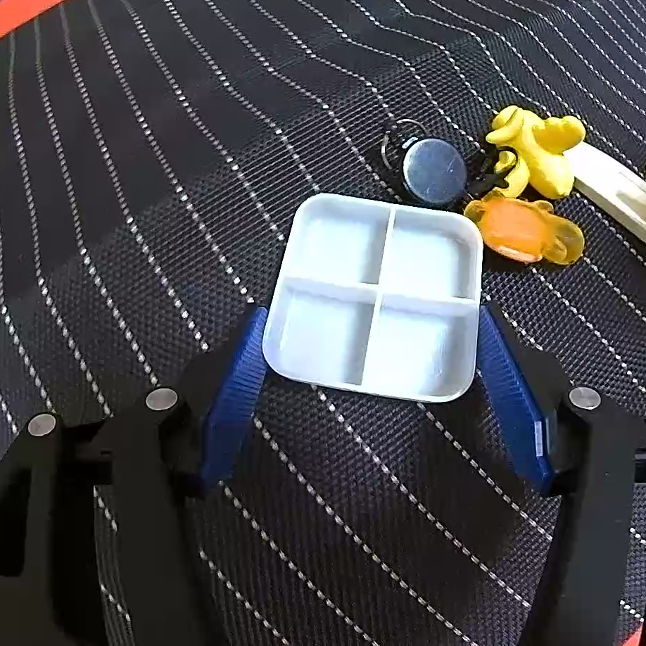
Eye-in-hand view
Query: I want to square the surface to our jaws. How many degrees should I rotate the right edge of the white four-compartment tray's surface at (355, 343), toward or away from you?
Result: Turn it 8 deg toward me
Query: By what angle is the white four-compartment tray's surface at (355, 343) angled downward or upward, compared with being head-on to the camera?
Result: 6 deg up
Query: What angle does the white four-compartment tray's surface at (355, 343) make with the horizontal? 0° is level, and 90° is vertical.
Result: 8 deg
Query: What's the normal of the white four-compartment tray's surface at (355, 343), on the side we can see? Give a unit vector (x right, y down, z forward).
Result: x=0.04, y=-0.15, z=-0.99
